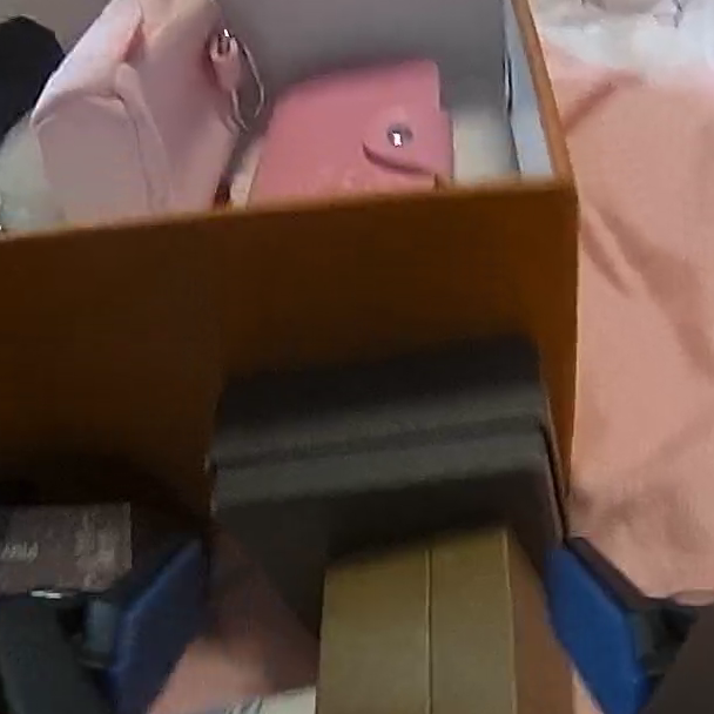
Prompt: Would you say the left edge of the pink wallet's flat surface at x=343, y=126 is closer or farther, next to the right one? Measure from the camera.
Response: Farther

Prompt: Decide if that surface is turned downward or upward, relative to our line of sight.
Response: Upward

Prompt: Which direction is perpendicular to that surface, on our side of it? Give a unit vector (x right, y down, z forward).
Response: x=-0.24, y=-0.57, z=-0.78

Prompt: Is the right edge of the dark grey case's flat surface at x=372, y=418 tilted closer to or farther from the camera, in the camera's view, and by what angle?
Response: 13° closer to the camera

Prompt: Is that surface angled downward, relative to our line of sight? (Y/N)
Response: N

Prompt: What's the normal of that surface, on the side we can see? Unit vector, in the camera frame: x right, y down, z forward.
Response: x=-0.21, y=-0.54, z=-0.81

